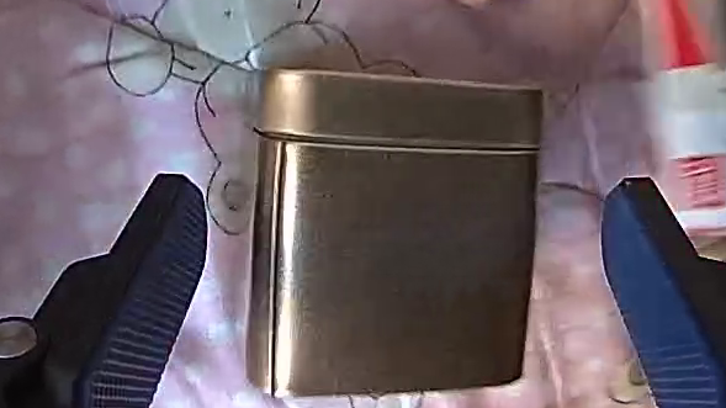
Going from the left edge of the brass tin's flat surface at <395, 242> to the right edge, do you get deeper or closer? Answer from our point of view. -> Deeper
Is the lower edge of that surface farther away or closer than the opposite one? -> Farther away
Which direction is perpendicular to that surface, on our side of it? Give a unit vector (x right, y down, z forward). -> [0.20, 0.19, -0.96]
